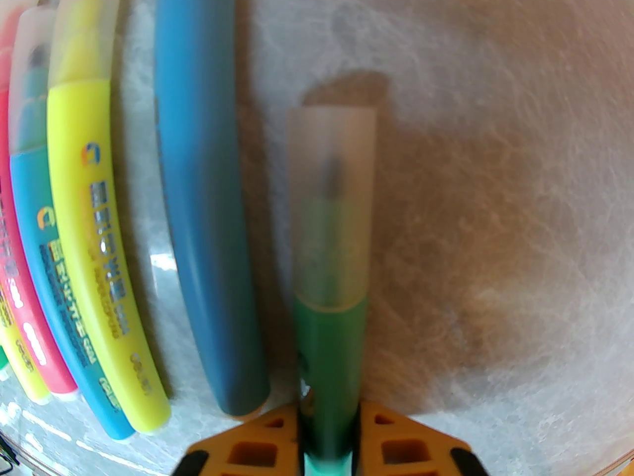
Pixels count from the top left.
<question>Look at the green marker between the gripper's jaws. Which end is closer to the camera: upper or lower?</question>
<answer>the upper end</answer>
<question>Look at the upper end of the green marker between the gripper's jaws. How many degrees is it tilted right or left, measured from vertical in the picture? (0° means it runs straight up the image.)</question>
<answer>right by 1 deg</answer>
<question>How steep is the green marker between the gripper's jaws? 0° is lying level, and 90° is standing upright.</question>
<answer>3 deg</answer>
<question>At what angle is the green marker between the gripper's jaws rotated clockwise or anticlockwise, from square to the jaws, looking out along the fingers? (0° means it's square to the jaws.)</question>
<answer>clockwise by 1 deg</answer>
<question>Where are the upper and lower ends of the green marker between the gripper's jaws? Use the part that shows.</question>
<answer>[331, 106] and [326, 473]</answer>
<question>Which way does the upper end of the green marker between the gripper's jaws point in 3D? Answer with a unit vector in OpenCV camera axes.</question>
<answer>[0.00, -0.95, -0.30]</answer>
